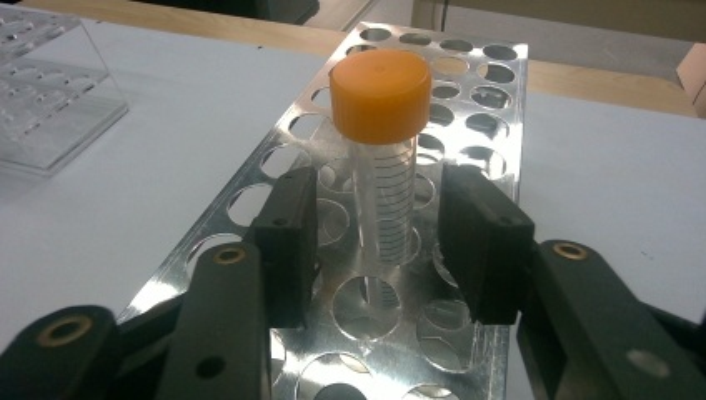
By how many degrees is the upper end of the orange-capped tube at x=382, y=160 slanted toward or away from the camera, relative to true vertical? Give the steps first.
Ends: upper x=379, y=50; lower x=385, y=264
Axis, lower to upper (right, down, forward): x=-0.08, y=-0.64, z=-0.76
Up: x=0.00, y=-0.66, z=-0.75
Result: 2° toward
